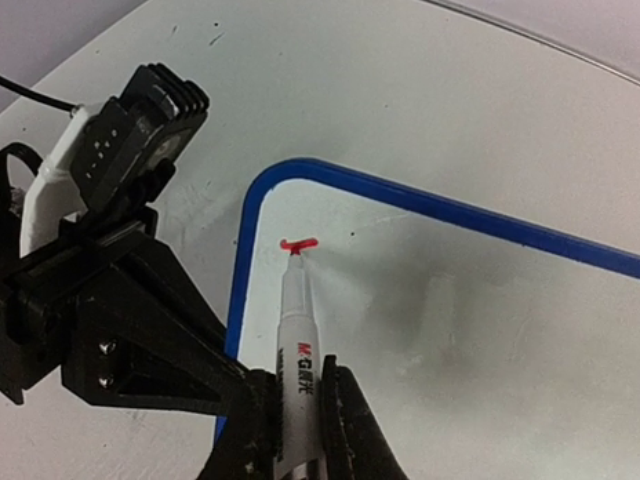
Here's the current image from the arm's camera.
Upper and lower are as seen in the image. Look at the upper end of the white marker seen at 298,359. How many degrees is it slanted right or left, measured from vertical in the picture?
Left by 1 degree
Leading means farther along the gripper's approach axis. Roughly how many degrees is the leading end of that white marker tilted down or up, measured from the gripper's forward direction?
Down by 8 degrees
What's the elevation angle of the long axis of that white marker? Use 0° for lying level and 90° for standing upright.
31 degrees
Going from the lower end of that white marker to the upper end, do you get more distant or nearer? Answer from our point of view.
More distant
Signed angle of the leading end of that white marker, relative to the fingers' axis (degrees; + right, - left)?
0
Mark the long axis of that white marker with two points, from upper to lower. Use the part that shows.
297,239 and 300,479
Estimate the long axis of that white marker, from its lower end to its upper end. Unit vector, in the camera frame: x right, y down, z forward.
[-0.05, -0.48, 0.87]
